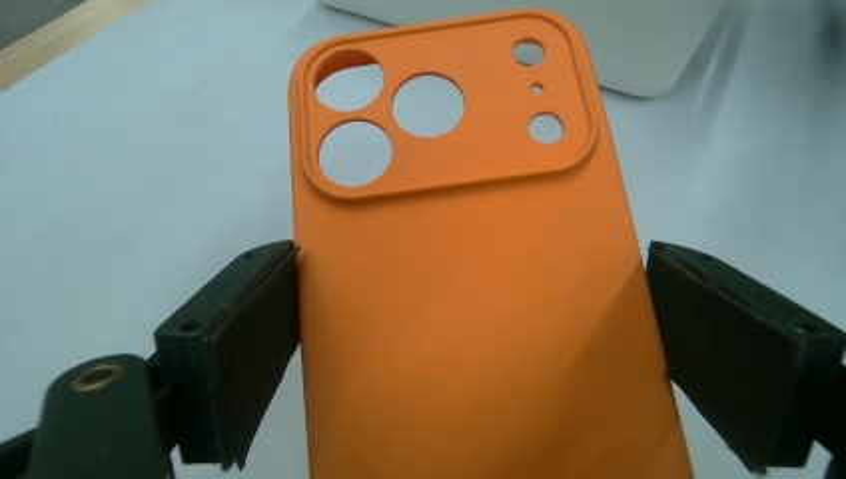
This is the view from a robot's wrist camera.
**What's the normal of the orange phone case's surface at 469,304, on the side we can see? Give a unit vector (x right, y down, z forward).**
x=-0.05, y=-0.22, z=-0.97

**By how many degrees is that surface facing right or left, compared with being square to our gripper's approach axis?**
3 degrees left

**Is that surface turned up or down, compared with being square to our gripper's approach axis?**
Up

